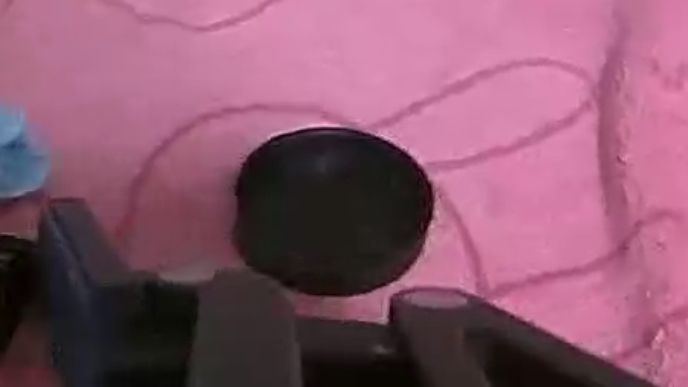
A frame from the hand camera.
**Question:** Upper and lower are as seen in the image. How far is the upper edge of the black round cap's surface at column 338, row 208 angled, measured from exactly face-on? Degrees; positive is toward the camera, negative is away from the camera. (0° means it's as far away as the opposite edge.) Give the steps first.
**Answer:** Normal (right, down, forward): (0.05, -0.70, -0.71)
Result: -44

